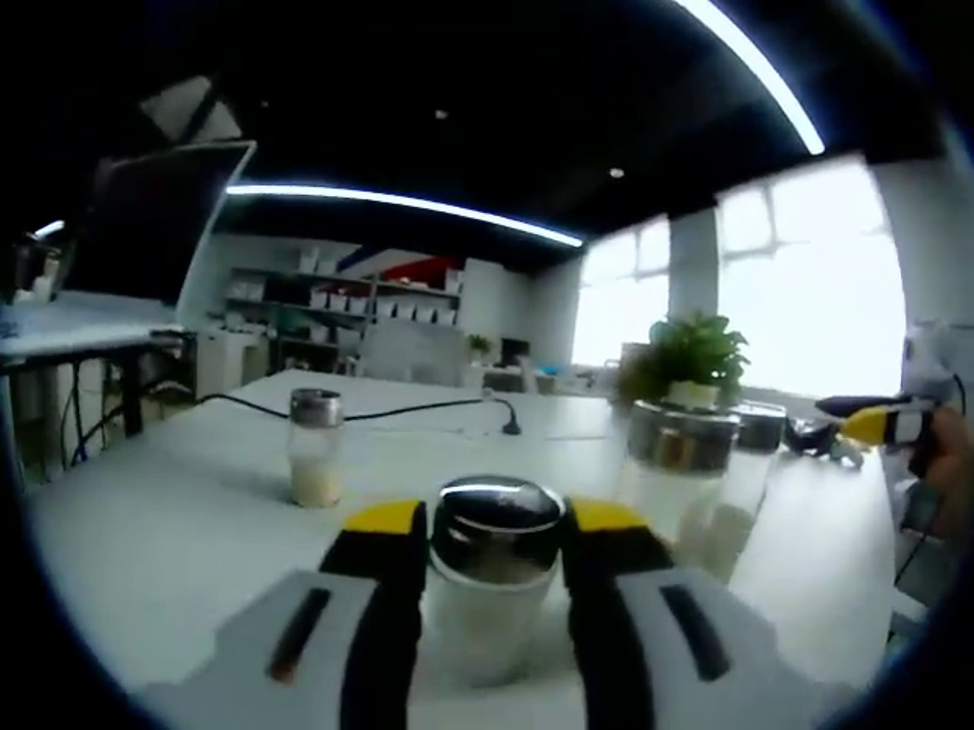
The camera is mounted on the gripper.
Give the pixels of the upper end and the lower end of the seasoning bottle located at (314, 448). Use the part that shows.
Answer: (318, 389) and (314, 507)
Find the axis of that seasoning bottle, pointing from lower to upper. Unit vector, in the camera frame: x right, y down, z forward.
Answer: [0.13, -0.99, 0.04]
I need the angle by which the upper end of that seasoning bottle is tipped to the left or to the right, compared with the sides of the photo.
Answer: 2 degrees right
